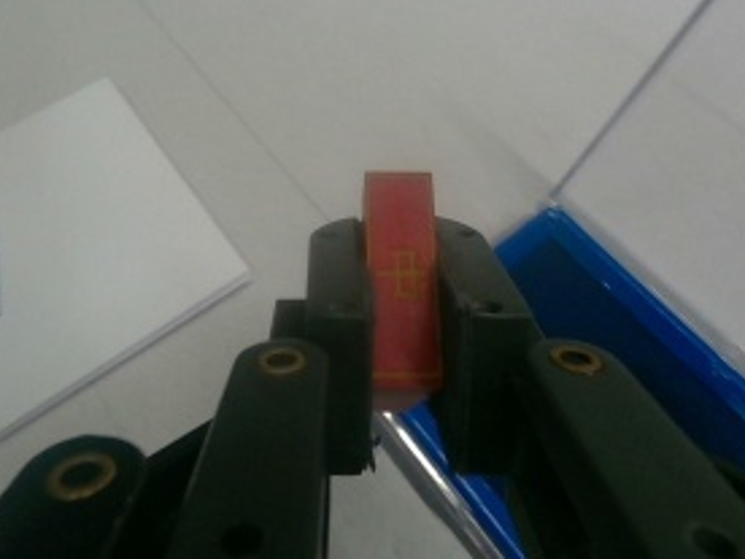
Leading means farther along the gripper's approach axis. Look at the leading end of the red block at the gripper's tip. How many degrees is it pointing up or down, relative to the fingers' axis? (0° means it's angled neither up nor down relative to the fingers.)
Up by 47°
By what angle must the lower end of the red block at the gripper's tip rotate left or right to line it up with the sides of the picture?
Turn it left by 3°
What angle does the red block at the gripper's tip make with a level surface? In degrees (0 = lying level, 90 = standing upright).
5°
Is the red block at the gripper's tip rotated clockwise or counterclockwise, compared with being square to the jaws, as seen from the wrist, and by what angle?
Counterclockwise by 1°
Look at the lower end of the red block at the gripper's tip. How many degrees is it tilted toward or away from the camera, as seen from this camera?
Toward by 21°
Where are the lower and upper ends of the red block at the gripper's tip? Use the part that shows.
(412, 409) and (398, 172)
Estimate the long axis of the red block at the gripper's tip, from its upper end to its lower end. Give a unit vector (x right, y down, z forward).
x=0.03, y=0.93, z=-0.36
